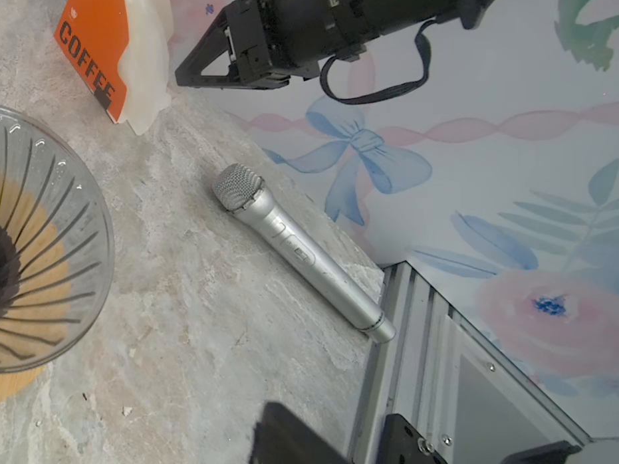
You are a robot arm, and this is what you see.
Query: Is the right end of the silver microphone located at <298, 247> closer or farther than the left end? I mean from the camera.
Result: Farther
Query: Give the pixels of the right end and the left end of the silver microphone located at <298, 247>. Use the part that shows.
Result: <391, 339> and <221, 172>
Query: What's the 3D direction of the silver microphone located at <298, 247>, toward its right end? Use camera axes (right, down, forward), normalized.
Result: (0.61, 0.64, 0.47)
